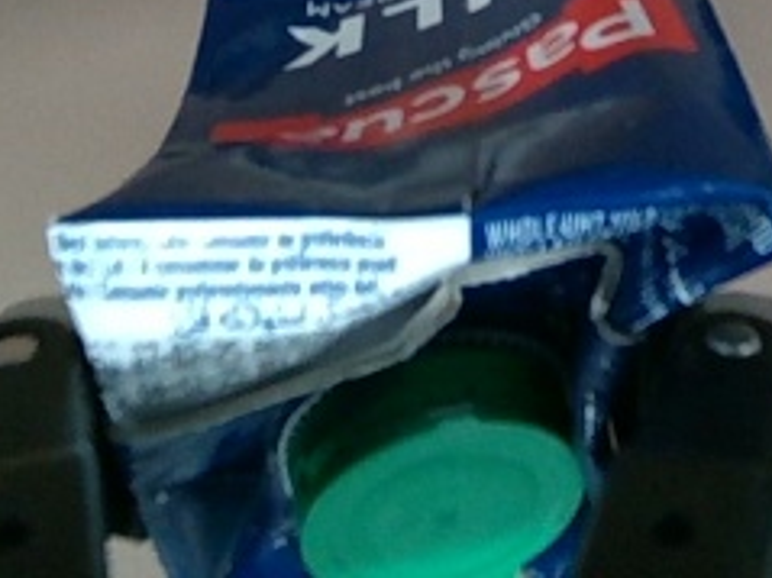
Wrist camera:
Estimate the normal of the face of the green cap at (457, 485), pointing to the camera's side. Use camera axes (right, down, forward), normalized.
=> [0.07, 0.63, -0.77]
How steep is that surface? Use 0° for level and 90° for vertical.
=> 4 degrees
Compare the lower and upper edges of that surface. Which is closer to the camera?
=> the upper edge
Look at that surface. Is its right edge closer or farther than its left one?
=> farther
